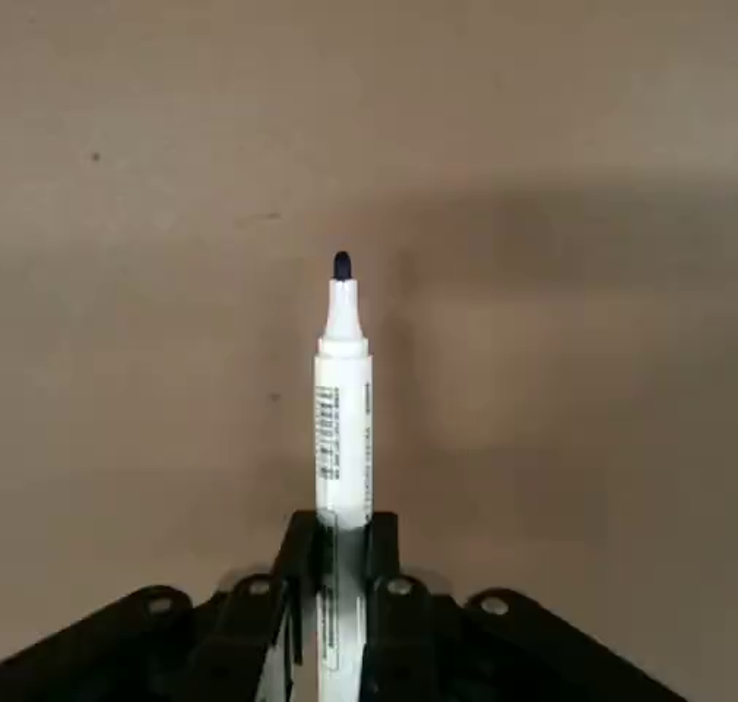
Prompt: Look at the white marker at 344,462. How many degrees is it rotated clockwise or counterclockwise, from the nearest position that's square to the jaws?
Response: clockwise by 1 degree

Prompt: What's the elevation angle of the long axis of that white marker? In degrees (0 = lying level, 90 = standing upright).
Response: 9 degrees

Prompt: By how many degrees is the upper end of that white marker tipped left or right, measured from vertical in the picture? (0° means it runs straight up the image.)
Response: 0 degrees

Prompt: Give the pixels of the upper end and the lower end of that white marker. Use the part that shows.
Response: 346,252 and 342,701

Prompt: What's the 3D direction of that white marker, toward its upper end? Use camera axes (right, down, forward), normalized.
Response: x=0.01, y=-1.00, z=-0.06

